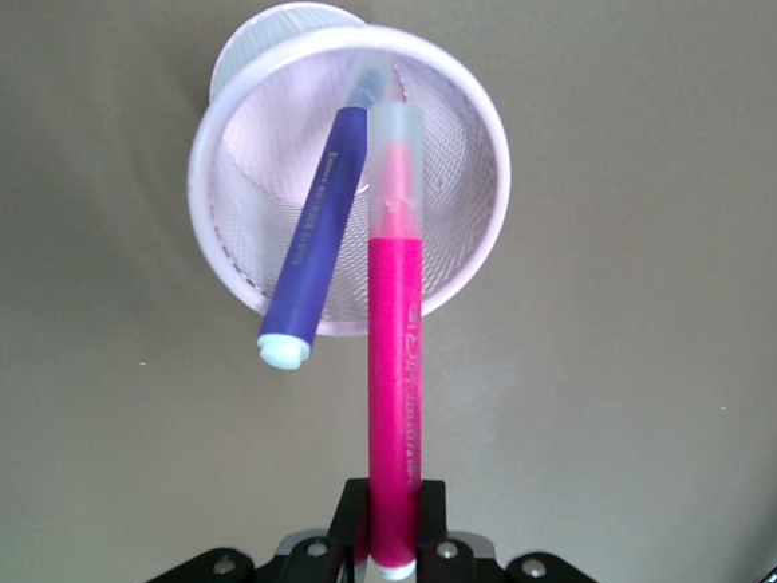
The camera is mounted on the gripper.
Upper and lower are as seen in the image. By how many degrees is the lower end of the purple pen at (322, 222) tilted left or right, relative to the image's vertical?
17 degrees left
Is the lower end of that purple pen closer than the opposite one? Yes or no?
yes
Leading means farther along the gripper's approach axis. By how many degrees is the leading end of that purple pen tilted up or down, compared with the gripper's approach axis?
54 degrees up
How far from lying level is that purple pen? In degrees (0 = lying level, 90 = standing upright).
55 degrees
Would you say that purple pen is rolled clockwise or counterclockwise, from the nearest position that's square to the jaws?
clockwise
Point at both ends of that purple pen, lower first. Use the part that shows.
(278, 368) and (369, 66)
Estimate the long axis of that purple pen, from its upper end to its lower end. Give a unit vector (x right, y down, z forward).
[-0.17, 0.83, -0.53]
